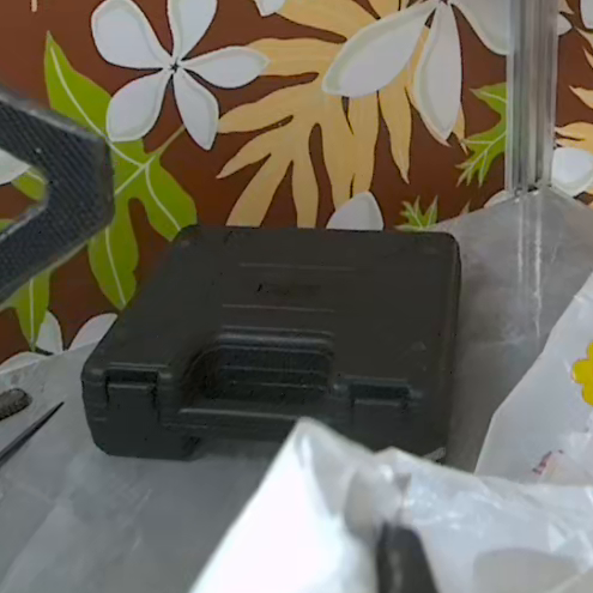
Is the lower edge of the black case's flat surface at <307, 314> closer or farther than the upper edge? closer
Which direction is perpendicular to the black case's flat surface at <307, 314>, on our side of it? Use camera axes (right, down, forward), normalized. x=-0.08, y=-0.84, z=-0.54
